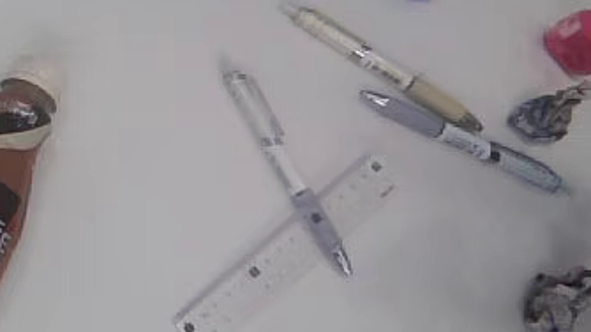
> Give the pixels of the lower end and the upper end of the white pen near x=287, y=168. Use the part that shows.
x=346, y=276 and x=229, y=63
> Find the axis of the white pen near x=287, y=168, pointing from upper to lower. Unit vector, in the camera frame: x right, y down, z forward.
[0.47, 0.87, -0.11]
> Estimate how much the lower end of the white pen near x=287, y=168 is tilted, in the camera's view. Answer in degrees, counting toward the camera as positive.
6
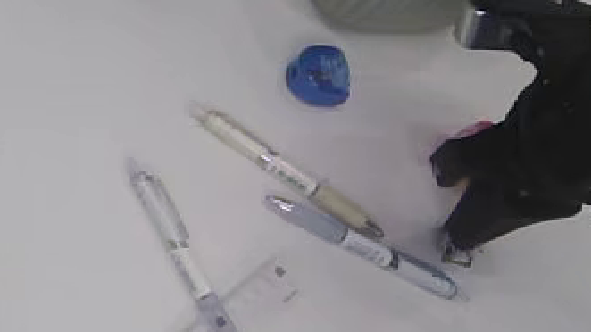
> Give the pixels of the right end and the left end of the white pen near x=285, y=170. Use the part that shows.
x=383, y=235 and x=190, y=106
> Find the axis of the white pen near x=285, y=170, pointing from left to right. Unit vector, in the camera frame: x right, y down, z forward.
[0.81, 0.56, 0.18]
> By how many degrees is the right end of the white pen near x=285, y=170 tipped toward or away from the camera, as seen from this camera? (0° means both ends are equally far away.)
10° away from the camera
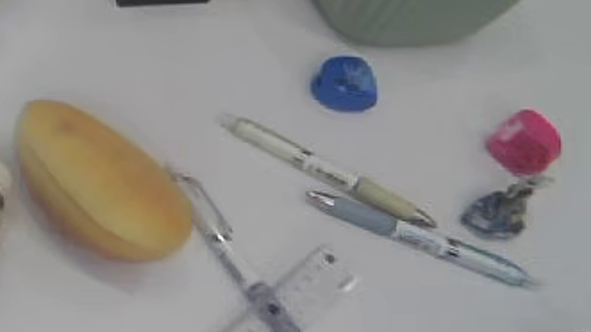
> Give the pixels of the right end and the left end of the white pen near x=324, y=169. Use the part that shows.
x=435, y=225 and x=222, y=118
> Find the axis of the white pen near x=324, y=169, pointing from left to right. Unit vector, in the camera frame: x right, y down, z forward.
[0.88, 0.47, 0.08]
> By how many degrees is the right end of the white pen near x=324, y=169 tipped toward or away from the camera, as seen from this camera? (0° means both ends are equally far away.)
6° away from the camera
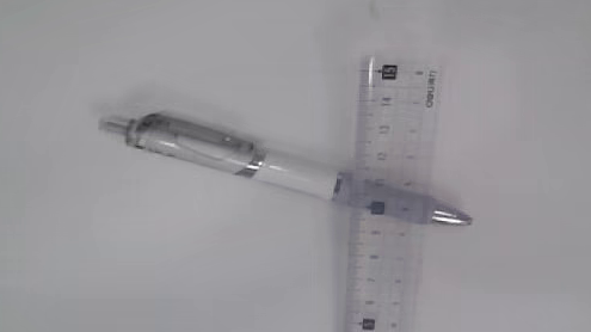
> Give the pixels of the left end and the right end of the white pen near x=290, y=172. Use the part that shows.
x=102, y=116 and x=470, y=225
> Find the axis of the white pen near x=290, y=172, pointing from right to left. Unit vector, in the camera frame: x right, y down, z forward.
[-0.96, -0.28, 0.04]
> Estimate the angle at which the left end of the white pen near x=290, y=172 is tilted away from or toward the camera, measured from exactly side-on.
3° away from the camera
